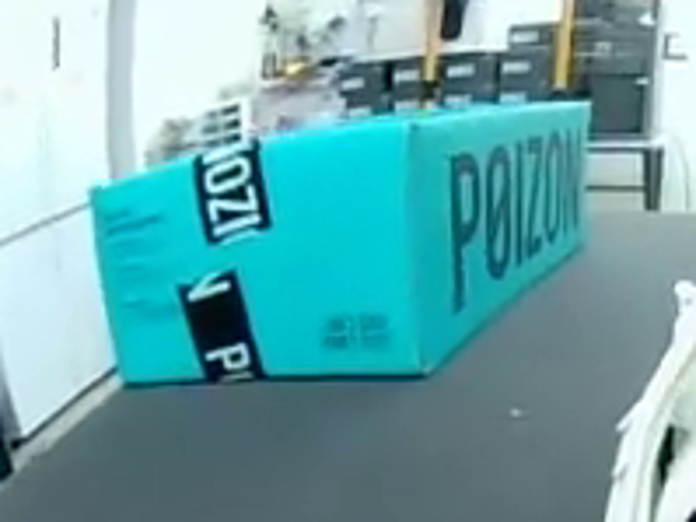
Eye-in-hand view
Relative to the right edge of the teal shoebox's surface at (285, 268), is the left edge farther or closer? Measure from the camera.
Farther.

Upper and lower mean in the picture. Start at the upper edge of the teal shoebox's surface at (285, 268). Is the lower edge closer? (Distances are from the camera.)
No.

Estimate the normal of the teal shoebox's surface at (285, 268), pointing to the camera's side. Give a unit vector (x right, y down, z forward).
(-0.49, 0.25, -0.84)

